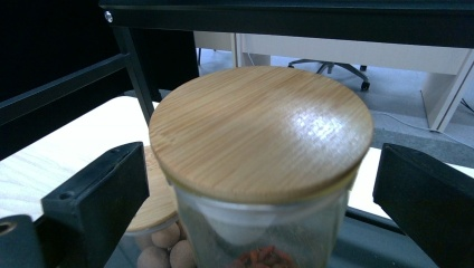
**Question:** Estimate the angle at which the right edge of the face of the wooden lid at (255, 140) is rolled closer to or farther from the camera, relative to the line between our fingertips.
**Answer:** Closer by 3 degrees.

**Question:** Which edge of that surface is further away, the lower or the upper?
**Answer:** Upper.

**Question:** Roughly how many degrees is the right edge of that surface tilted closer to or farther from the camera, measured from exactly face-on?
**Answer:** 0 degrees.

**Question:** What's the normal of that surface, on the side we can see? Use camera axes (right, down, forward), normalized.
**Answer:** [-0.05, -0.77, -0.63]

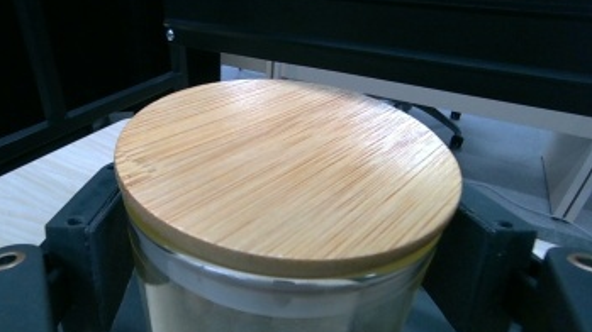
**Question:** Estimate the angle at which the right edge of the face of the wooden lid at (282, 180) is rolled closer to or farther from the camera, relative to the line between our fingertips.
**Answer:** Farther by 1 degree.

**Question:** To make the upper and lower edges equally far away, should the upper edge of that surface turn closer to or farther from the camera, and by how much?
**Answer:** Turn it closer to the camera by 52 degrees.

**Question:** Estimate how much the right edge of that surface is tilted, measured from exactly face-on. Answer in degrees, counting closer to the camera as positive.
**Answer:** -10

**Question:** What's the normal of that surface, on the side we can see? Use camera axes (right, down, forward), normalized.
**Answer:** [0.13, -0.81, -0.58]

